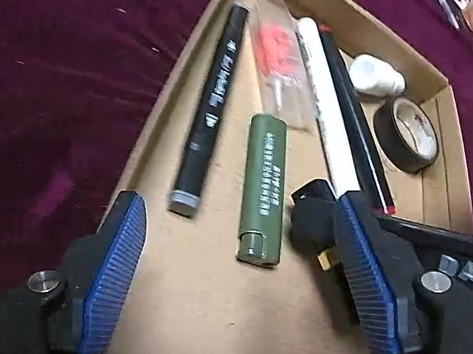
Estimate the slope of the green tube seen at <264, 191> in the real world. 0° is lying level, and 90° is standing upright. 0°.
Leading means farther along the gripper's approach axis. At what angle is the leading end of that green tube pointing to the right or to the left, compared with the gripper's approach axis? 7° right.
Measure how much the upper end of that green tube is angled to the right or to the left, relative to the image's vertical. 4° right.
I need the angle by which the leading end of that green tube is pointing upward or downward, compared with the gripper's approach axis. 36° up.
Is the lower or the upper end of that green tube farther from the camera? Upper.
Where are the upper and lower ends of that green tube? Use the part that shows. <269, 113> and <258, 268>
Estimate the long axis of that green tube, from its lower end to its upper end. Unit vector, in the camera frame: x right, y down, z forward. x=0.09, y=-0.88, z=0.47
